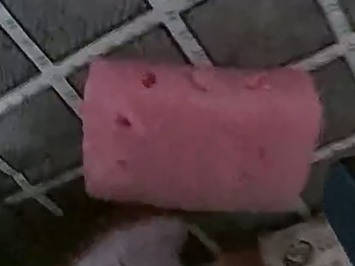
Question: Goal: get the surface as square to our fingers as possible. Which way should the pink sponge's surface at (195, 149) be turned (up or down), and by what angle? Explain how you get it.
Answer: Normal (right, down, forward): x=-0.03, y=0.49, z=-0.87
Fingers: x=-0.11, y=-0.47, z=0.88
Result: Turn it 2 degrees up.

